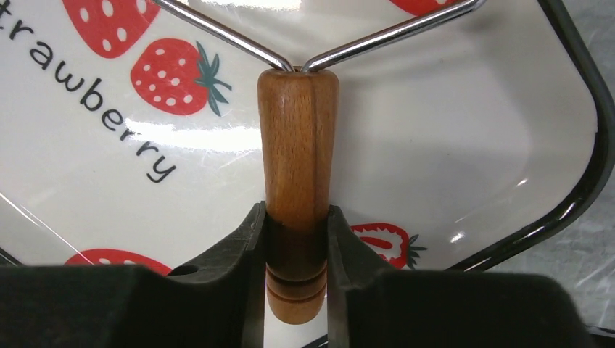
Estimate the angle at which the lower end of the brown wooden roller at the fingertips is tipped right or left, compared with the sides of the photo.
0°
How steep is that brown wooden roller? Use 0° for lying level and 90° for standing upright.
1°
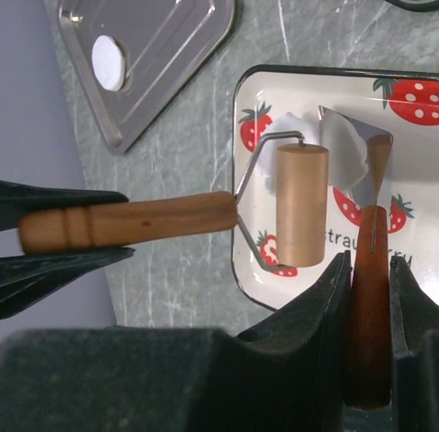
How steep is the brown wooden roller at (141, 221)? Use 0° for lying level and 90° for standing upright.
67°
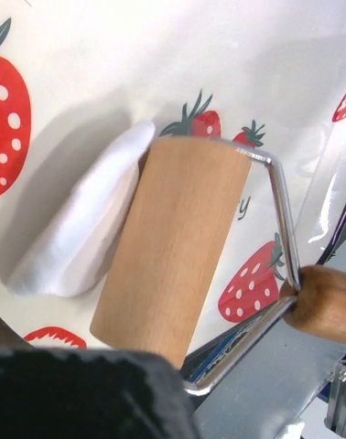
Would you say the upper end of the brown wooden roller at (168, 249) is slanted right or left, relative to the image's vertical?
Right
